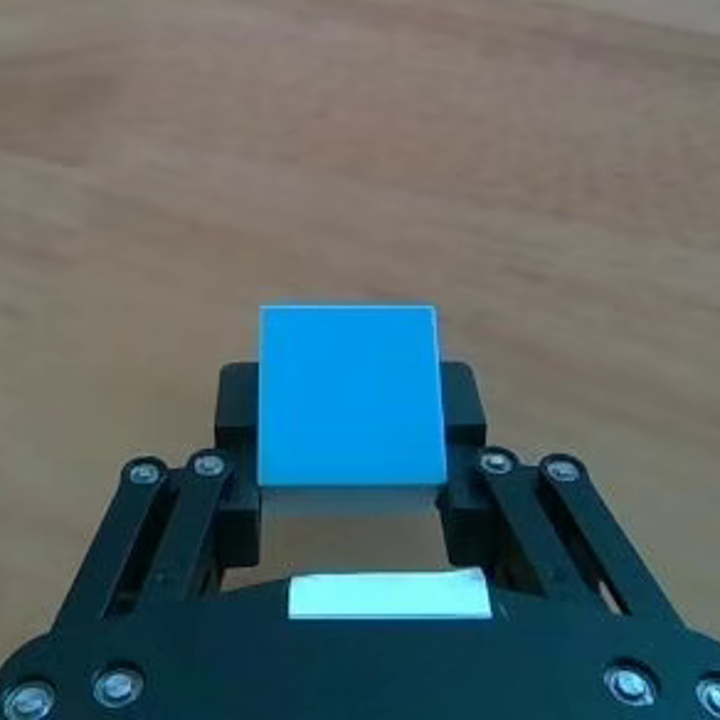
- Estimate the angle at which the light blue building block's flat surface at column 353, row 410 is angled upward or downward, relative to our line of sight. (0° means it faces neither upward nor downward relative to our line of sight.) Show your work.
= Normal (right, down, forward): [0.04, -0.38, -0.92]
Result: Up by 20 degrees.
